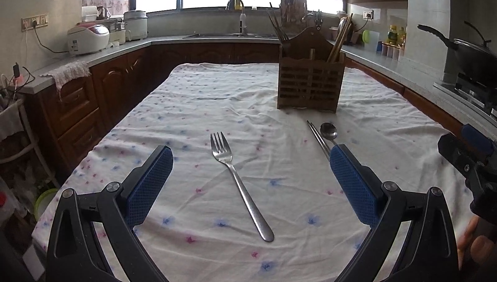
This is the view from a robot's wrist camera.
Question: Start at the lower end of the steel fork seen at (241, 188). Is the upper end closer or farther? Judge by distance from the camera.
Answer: farther

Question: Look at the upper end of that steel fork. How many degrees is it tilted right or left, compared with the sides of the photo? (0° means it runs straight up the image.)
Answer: 28° left

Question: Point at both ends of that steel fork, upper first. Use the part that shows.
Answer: (213, 132) and (272, 241)

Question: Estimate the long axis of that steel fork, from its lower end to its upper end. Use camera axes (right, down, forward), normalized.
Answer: (-0.39, -0.55, 0.73)

